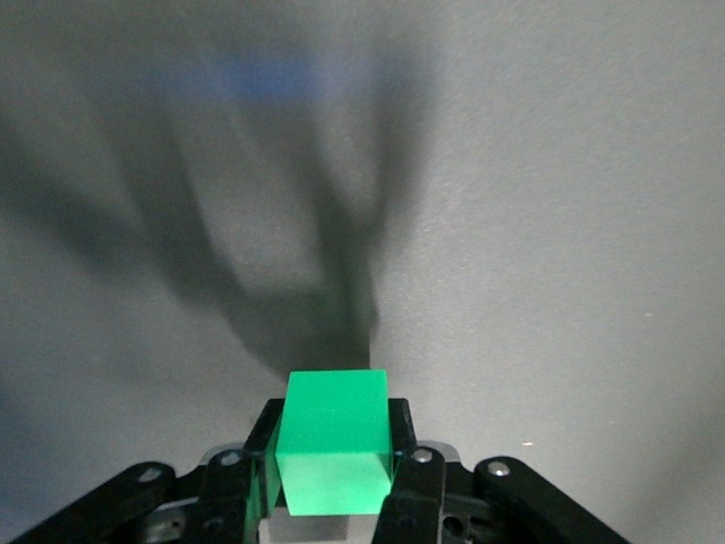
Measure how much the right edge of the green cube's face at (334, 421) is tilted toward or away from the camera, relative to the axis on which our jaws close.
away by 2 degrees
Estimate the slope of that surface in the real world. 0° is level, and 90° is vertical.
90 degrees
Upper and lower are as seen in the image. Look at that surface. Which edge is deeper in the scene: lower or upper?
upper
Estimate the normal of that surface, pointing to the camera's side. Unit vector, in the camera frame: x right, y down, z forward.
(0.02, -0.82, -0.57)
